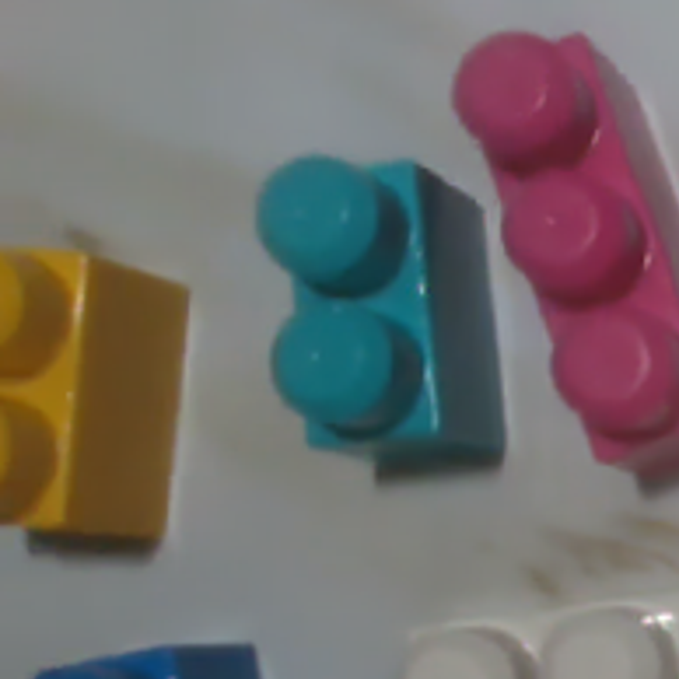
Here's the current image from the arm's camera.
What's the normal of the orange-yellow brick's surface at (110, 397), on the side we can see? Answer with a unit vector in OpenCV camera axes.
[0.82, 0.00, -0.58]
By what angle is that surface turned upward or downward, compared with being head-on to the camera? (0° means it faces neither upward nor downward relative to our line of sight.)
Down by 1 degree.
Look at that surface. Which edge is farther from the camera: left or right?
Right.
